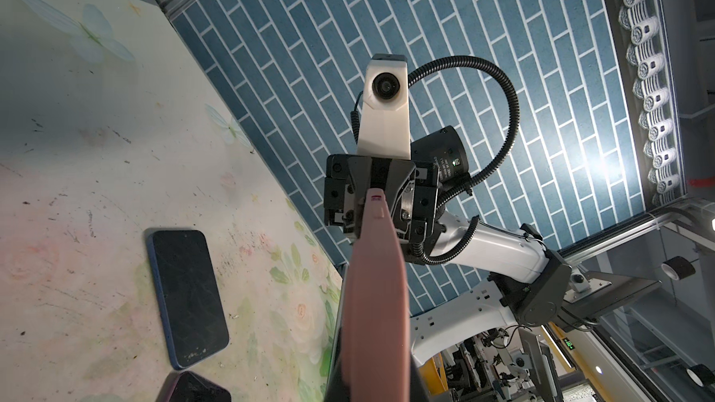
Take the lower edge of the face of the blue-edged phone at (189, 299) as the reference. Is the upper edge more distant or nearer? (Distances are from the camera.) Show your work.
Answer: Normal (right, down, forward): x=0.86, y=-0.44, z=-0.26
Result: More distant.
